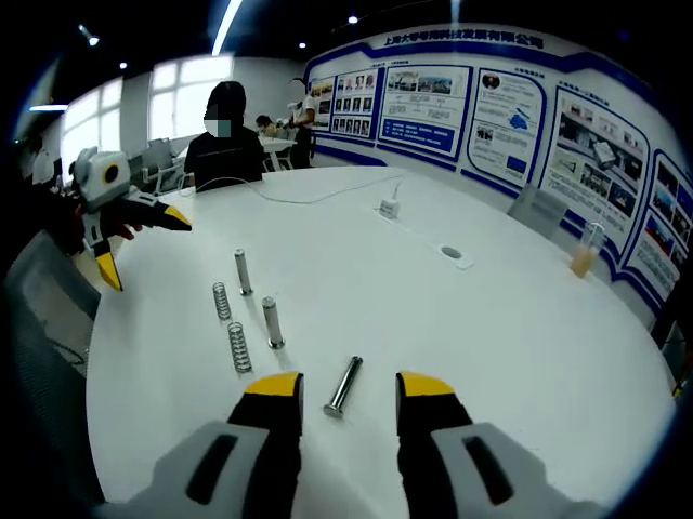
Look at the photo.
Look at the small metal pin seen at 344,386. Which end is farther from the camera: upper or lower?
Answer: The upper end.
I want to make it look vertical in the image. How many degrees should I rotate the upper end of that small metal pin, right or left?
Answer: Turn it 25° left.
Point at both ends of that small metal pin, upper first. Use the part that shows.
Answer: 358,356 and 330,416
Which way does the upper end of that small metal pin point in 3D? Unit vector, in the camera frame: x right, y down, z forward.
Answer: (0.35, -0.43, 0.83)
